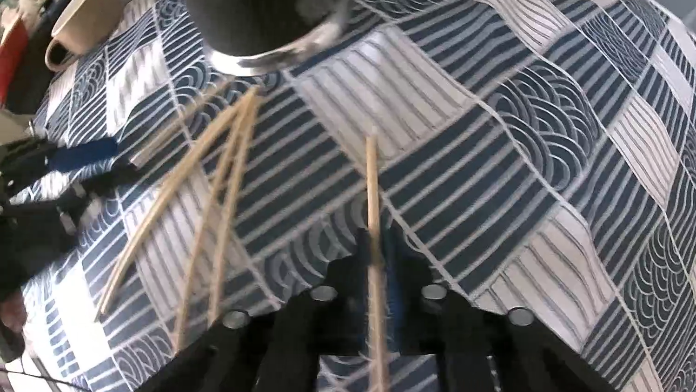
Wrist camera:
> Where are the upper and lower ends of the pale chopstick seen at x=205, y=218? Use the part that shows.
x=255, y=88 and x=177, y=353
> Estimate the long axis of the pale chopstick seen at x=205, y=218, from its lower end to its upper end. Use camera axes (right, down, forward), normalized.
x=0.27, y=-0.95, z=0.18
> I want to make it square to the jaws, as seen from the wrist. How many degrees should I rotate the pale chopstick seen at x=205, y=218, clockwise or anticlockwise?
turn it 17° anticlockwise
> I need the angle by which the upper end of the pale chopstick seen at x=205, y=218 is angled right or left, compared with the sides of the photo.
17° right
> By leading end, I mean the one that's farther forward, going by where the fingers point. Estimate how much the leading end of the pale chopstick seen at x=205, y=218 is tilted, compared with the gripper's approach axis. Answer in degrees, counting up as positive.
58
